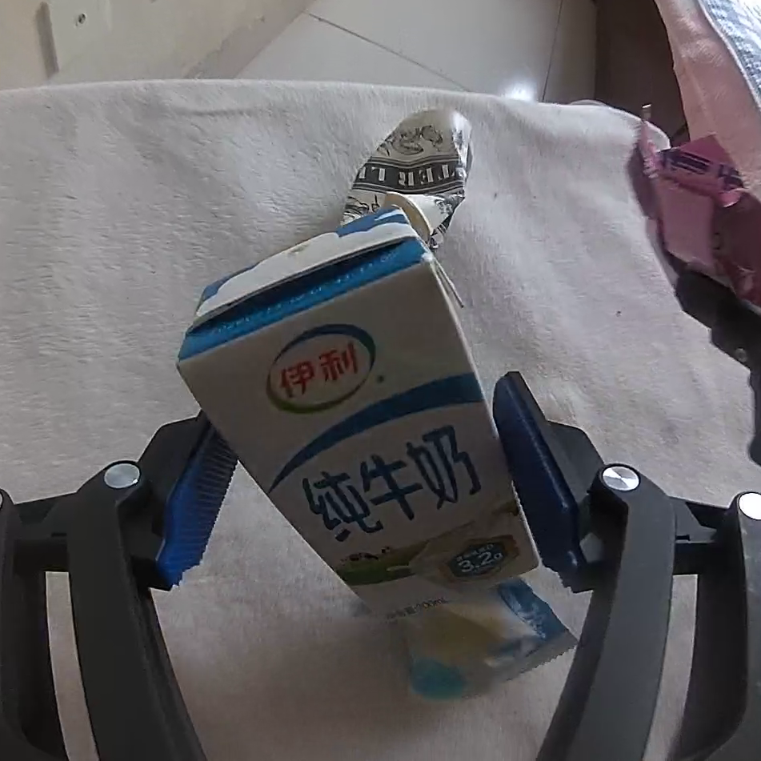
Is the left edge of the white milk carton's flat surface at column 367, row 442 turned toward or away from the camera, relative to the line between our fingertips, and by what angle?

7° toward the camera

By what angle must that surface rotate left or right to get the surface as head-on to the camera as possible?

turn it 9° left

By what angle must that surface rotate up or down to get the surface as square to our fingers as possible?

0°

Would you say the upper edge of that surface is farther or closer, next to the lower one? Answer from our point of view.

closer

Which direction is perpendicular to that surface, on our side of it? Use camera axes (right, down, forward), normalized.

x=0.15, y=0.49, z=-0.86

